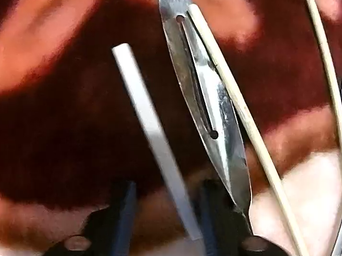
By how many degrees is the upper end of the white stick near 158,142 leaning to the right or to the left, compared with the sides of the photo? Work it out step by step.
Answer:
Ends: upper 119,44; lower 198,239
Result: 22° left
